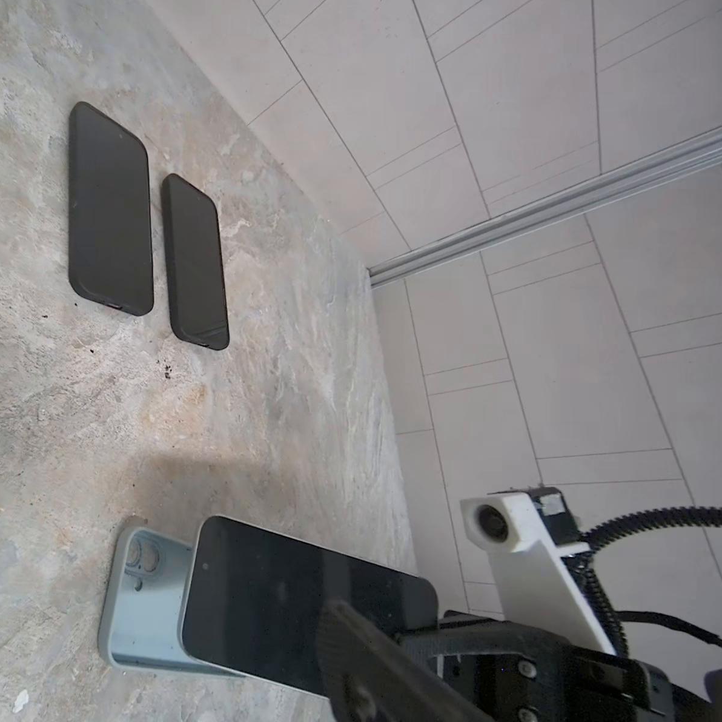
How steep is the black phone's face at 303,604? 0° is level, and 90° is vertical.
36°

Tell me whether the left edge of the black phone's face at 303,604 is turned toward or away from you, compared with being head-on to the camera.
toward

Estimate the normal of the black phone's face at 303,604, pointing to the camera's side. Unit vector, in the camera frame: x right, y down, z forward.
(0.56, -0.30, -0.77)

